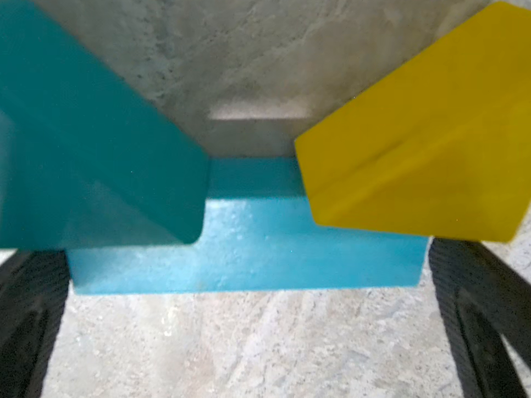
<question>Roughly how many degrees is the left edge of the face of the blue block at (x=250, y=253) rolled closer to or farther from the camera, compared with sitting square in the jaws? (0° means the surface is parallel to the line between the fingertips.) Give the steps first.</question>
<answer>Normal (right, down, forward): x=0.09, y=0.65, z=-0.75
Line between the fingertips: x=1.00, y=0.00, z=0.05
Result: Closer by 3°</answer>
